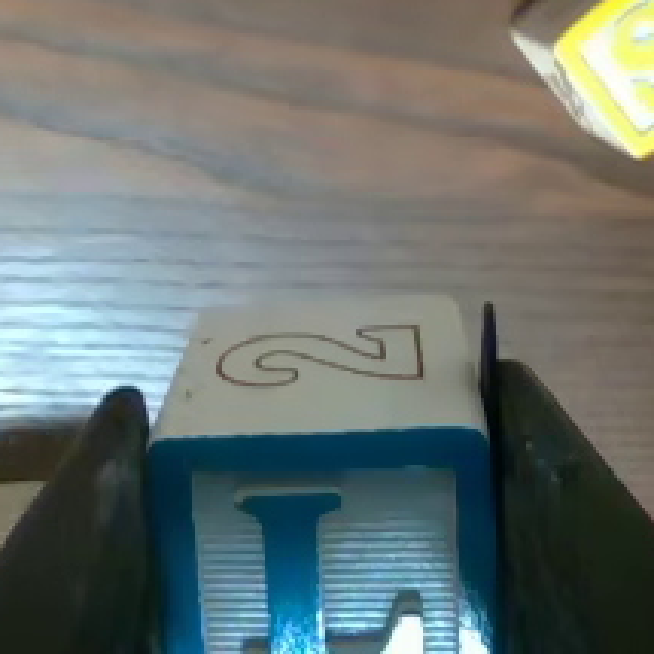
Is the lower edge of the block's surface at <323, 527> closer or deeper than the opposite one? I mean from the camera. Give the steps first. Normal (right, down, forward): (-0.03, 0.37, -0.93)
Result: Deeper
